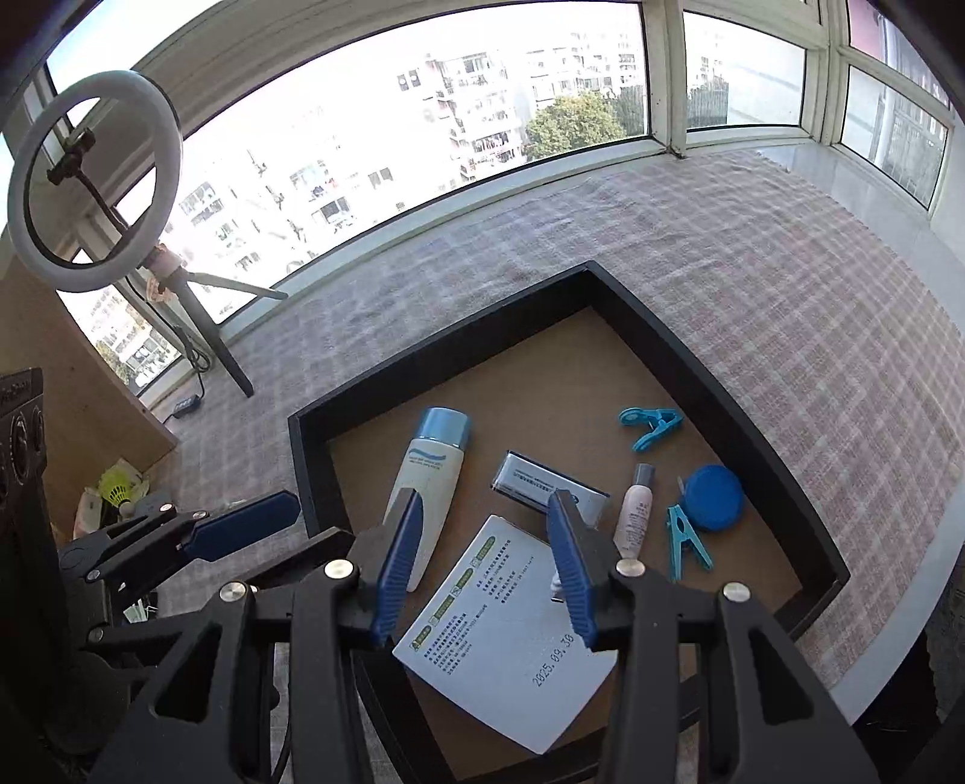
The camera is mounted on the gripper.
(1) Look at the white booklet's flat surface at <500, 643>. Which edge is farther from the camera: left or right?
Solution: left
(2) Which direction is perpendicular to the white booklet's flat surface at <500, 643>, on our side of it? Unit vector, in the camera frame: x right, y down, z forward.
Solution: [-0.22, -0.53, -0.82]
